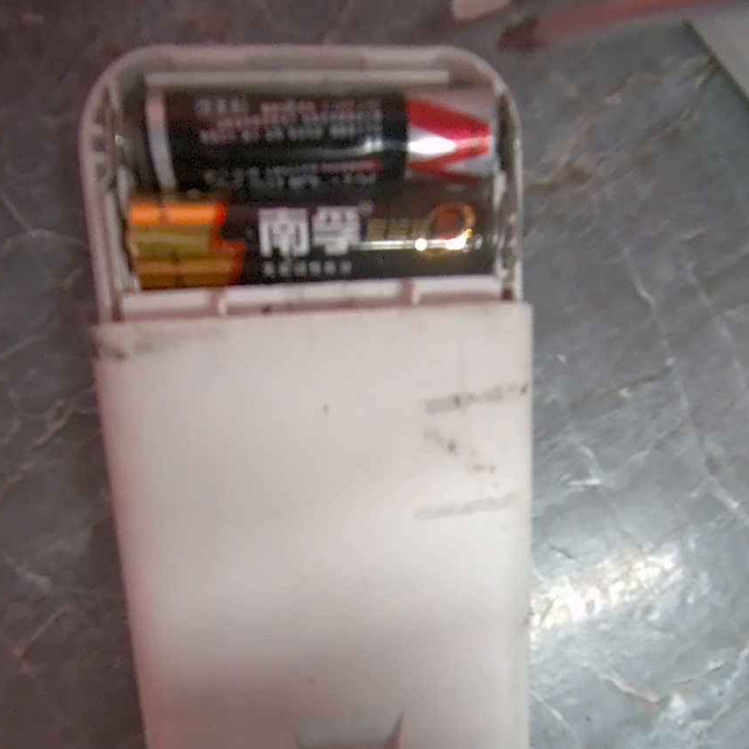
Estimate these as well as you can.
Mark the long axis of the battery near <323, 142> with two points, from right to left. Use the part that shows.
<497, 133> and <147, 151>

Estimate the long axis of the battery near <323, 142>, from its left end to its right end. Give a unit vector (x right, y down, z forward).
(0.99, -0.07, 0.14)

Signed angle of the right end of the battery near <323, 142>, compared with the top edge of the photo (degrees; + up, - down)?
3

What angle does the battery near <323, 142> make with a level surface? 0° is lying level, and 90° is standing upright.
0 deg

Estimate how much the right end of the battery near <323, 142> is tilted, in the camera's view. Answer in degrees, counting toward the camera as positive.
-5

